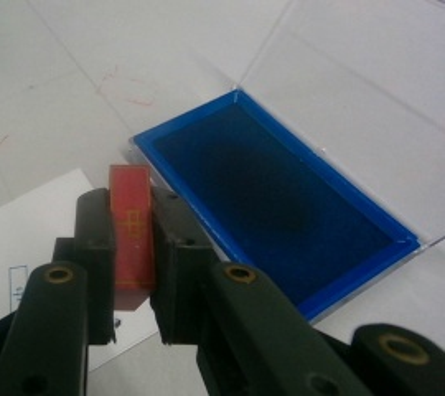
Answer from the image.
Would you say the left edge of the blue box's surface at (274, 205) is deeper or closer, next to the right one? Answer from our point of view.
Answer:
closer
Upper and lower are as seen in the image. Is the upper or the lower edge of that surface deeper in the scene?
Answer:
upper
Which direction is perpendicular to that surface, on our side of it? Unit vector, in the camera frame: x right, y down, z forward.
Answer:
(0.21, -0.54, -0.82)
